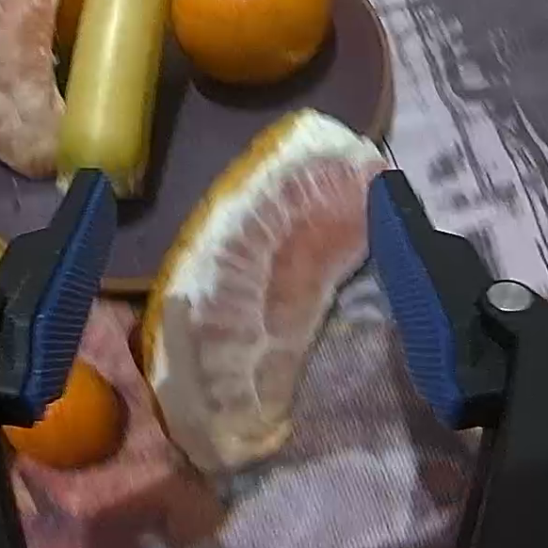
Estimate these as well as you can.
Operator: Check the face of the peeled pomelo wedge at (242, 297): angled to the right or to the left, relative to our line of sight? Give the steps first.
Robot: Normal (right, down, forward): x=0.40, y=0.05, z=-0.91
Result: To the right.
